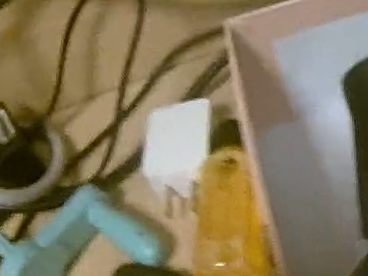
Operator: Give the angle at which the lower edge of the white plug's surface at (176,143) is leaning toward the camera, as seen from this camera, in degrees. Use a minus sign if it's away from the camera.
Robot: 39
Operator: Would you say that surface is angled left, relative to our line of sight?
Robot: yes
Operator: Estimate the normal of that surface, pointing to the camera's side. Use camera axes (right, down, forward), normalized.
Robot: x=-0.38, y=-0.59, z=-0.71
